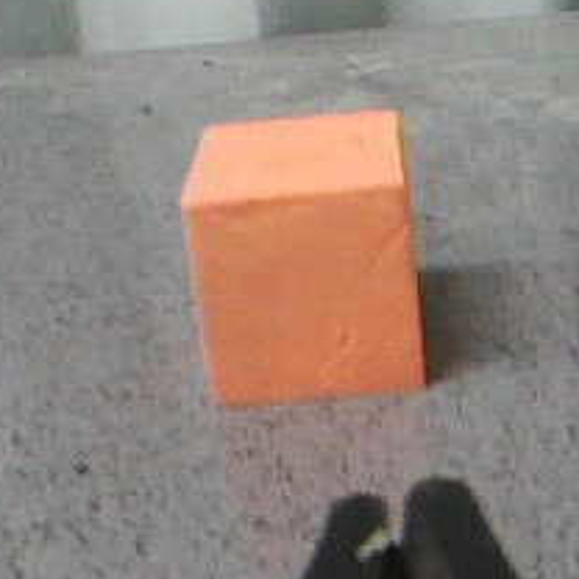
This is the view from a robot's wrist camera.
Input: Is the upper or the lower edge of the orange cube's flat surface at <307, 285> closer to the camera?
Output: upper
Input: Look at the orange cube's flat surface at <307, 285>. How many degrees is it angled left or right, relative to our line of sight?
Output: left by 1 deg
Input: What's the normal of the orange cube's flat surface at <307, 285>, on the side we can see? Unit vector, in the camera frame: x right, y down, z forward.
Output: (-0.03, 0.42, -0.91)
